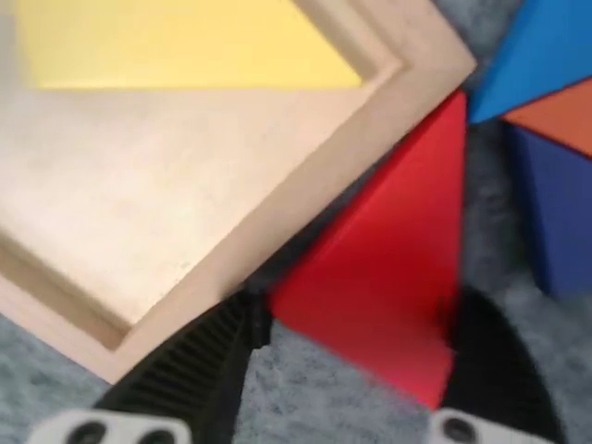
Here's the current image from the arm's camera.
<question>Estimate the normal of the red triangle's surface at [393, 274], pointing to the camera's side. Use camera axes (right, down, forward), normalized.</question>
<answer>[-0.06, 0.37, -0.93]</answer>
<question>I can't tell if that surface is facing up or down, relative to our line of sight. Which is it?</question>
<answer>Down</answer>
